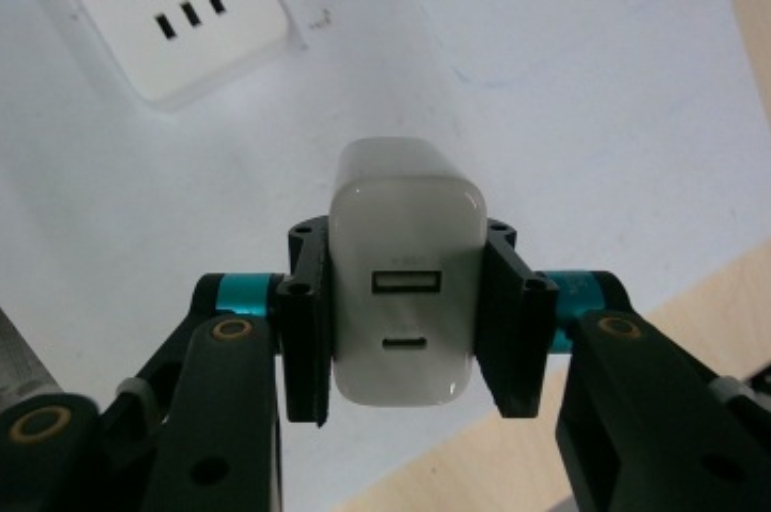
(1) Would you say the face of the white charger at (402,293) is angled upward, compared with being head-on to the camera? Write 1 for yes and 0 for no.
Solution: 0
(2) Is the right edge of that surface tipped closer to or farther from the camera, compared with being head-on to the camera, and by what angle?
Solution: Farther by 7 degrees.
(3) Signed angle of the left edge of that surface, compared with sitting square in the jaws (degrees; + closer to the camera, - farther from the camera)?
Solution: 1
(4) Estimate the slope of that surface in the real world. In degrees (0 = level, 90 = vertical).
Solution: 14 degrees.
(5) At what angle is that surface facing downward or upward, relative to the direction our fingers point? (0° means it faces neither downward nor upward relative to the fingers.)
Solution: Down by 1 degree.
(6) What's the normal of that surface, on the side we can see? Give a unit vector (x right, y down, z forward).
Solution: [0.09, 0.33, -0.94]
